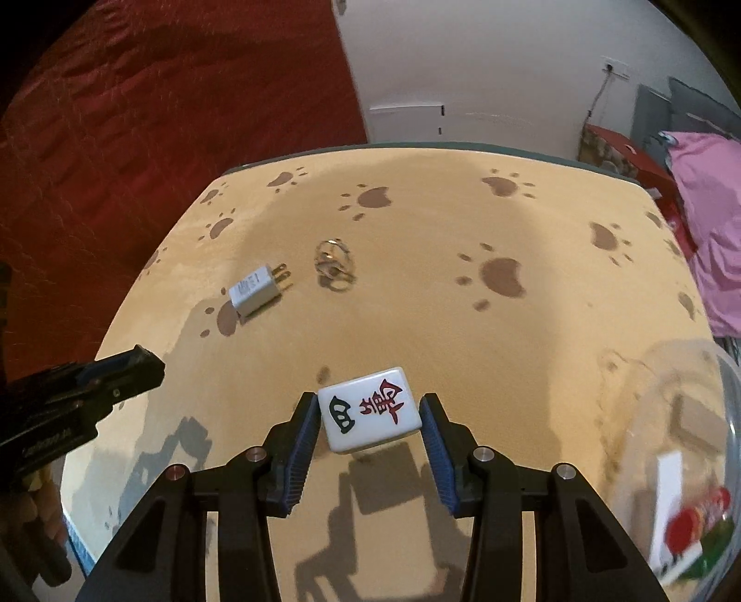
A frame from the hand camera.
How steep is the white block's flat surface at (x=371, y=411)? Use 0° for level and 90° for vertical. 10 degrees
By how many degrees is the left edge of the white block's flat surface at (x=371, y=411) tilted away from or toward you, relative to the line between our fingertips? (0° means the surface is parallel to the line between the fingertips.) 4 degrees away from me
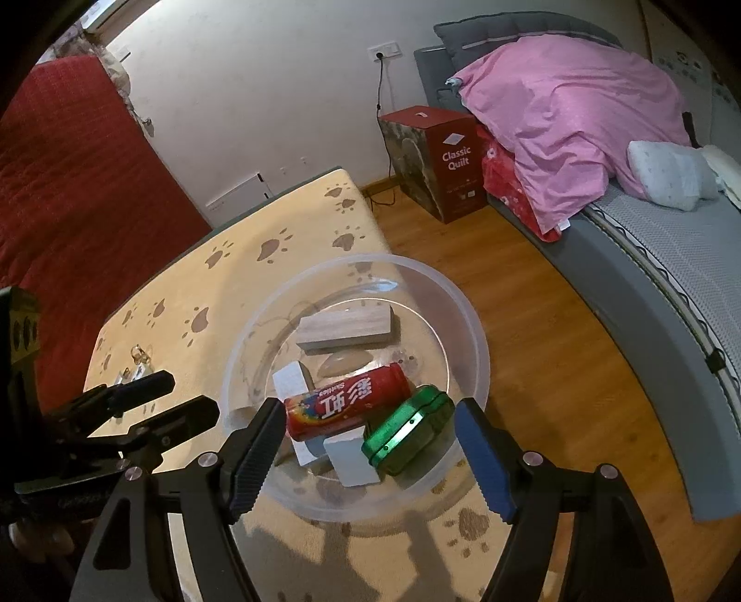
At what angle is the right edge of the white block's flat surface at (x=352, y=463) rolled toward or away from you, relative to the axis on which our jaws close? 8 degrees toward me
